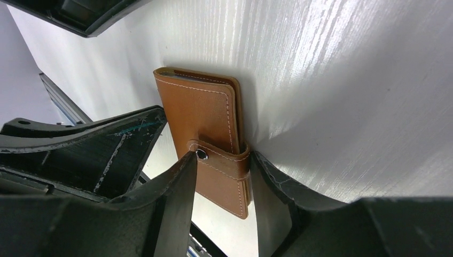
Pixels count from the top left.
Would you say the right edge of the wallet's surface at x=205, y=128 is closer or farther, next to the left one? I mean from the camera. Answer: Closer.
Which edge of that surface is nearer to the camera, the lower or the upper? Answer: Upper.
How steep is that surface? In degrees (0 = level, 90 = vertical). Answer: 5 degrees.
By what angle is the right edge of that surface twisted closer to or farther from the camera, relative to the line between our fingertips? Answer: Closer by 37 degrees.
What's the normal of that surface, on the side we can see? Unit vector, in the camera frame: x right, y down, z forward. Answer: [-0.60, 0.48, -0.64]
